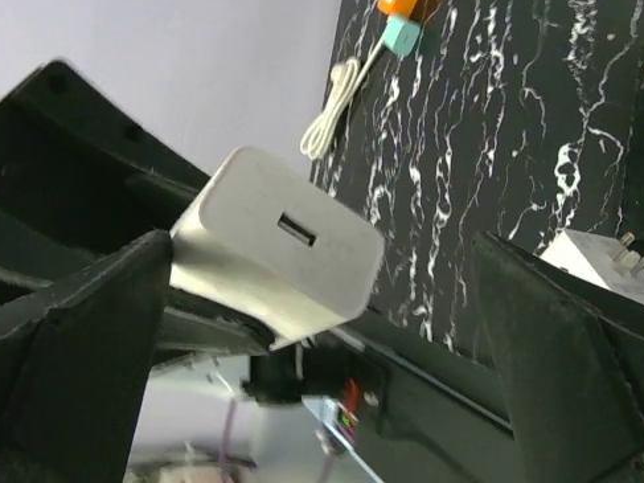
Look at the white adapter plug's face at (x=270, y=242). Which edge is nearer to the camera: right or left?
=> left
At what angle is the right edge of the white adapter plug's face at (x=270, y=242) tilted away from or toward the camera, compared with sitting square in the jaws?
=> away by 28°
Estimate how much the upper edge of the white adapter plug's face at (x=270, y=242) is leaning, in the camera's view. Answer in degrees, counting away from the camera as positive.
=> 16
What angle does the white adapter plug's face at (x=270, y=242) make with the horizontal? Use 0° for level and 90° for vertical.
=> 90°
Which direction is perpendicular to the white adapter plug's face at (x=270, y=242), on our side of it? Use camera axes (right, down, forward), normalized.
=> (0.45, -0.26, -0.85)
